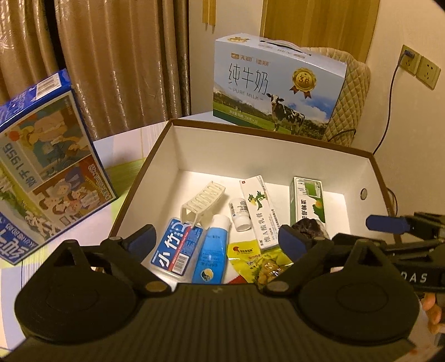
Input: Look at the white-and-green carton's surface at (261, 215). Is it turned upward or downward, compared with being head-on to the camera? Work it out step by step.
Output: Normal (right, down, forward): [-0.20, -0.62, -0.76]
Result: Up
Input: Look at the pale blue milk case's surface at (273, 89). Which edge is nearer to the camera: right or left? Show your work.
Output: Normal (right, down, forward): [-0.54, 0.62, -0.57]
Result: Right
